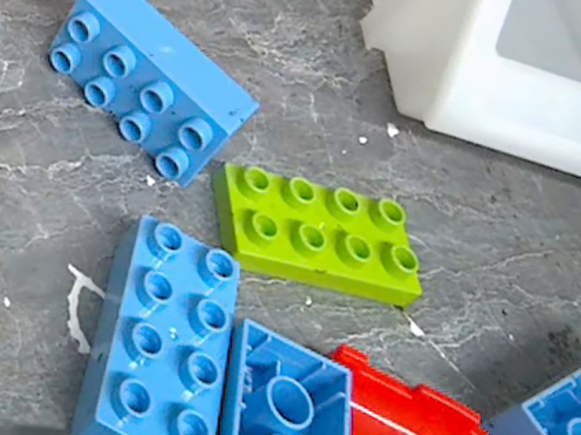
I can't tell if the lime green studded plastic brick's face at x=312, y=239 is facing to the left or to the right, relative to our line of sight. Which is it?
to the right

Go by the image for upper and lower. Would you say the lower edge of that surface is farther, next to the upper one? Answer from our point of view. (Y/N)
N

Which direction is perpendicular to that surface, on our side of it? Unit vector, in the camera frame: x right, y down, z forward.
x=0.52, y=-0.46, z=-0.72

